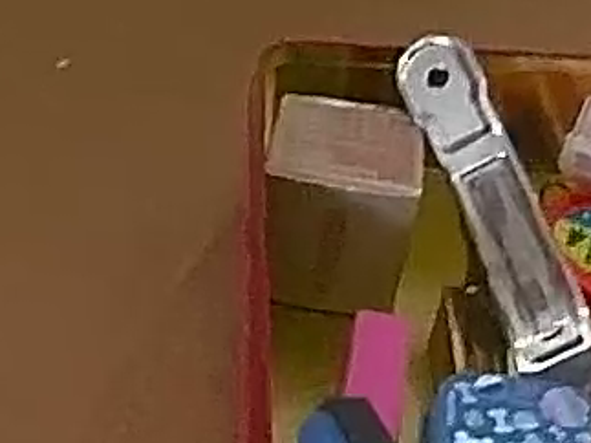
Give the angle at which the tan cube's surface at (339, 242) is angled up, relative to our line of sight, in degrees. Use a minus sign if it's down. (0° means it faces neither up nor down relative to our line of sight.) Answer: -33
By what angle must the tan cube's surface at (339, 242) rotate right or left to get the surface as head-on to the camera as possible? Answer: turn it 6 degrees right
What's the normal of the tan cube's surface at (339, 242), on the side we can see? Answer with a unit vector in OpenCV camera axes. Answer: x=-0.12, y=0.53, z=-0.84
